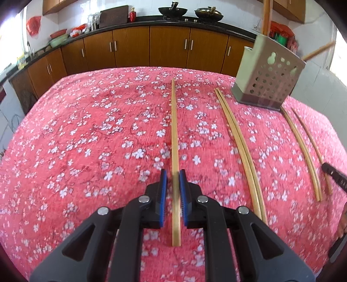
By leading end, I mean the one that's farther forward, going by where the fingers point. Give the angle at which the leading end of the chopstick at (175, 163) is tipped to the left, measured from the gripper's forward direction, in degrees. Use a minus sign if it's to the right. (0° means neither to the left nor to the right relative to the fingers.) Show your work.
Ends: upper (173, 79); lower (176, 246)
Axis, lower to upper (right, down, forward): x=-0.01, y=-0.78, z=0.63
Fingers: x=-0.02, y=-0.26, z=0.97
Result: 0

